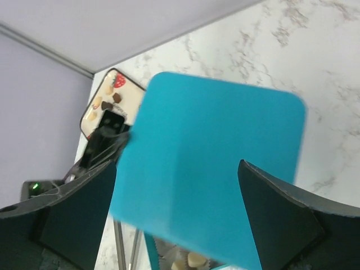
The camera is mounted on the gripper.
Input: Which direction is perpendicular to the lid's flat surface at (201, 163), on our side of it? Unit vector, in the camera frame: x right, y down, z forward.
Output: x=-0.25, y=-0.30, z=-0.92
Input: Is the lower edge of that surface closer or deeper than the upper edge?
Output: closer
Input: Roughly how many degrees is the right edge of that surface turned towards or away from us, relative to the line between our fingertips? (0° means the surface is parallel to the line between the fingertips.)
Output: 15° towards
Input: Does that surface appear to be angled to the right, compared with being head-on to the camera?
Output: no
